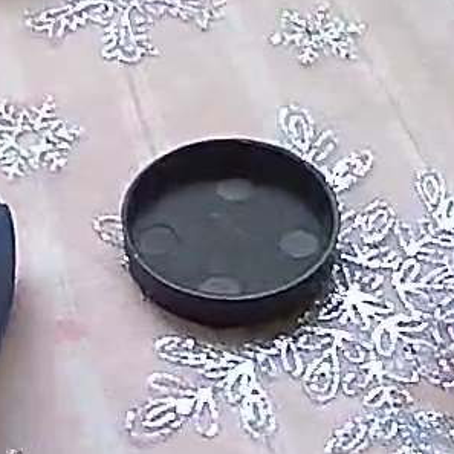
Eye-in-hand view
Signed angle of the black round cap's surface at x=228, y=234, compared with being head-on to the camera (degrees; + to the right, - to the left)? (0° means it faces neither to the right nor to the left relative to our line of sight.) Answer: 2
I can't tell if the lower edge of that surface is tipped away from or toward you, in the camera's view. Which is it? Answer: Toward
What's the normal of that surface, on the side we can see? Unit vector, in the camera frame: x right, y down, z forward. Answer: [0.02, -0.67, -0.74]
